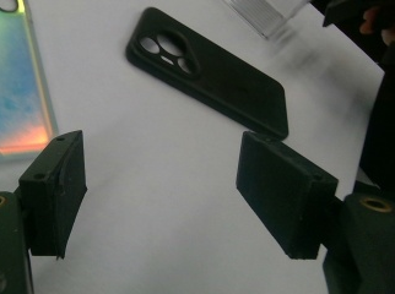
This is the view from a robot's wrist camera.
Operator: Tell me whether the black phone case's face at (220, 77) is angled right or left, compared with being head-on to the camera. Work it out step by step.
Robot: Normal (right, down, forward): [0.57, -0.44, -0.69]
Result: right
